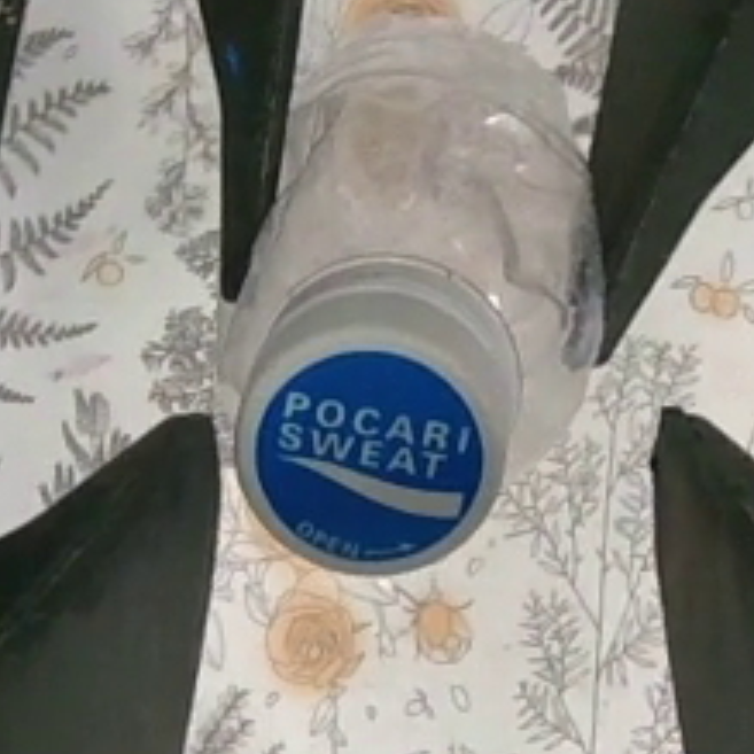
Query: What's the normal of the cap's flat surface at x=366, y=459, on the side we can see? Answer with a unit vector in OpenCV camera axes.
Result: x=-0.02, y=0.27, z=-0.96
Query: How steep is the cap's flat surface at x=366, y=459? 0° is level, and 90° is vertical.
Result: 19 degrees
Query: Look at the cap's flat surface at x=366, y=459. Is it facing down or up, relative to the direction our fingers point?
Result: up
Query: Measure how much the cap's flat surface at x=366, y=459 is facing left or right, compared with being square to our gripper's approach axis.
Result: right by 3 degrees
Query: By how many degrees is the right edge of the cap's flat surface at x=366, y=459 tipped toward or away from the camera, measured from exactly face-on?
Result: toward the camera by 2 degrees
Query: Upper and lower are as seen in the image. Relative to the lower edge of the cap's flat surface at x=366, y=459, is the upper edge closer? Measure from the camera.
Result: yep
